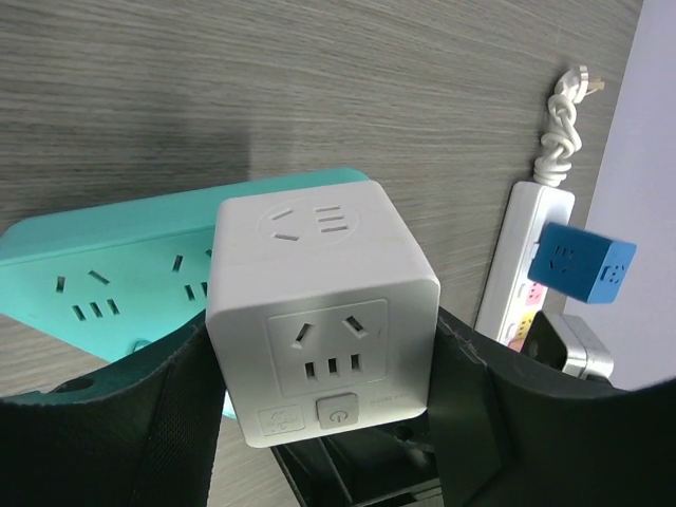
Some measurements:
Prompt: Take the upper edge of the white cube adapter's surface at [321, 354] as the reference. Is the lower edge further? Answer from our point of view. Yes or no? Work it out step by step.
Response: Normal (right, down, forward): (0.18, 0.50, -0.85)
Result: Yes

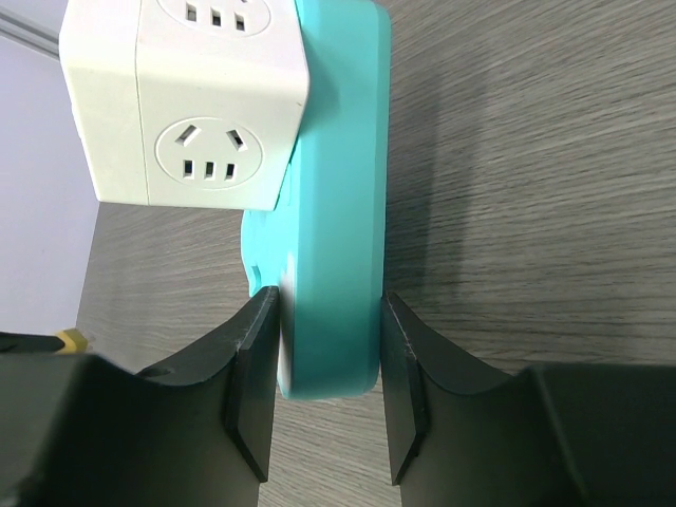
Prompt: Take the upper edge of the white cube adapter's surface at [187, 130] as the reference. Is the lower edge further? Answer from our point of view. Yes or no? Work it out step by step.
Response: Normal (right, down, forward): (0.22, 0.80, -0.56)
Result: Yes

